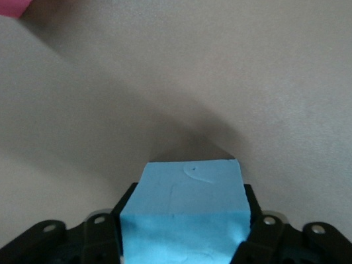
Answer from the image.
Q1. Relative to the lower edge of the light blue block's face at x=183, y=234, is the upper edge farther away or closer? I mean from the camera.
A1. Closer.

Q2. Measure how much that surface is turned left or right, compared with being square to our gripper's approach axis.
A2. 1 degree right.

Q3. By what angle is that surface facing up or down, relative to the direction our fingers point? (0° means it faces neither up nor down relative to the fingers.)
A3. 4 degrees down.

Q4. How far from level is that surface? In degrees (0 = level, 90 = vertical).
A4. 3 degrees.

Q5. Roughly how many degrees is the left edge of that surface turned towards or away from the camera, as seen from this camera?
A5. 4 degrees away.

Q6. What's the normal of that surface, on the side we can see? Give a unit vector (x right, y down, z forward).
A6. [-0.10, 0.24, -0.97]

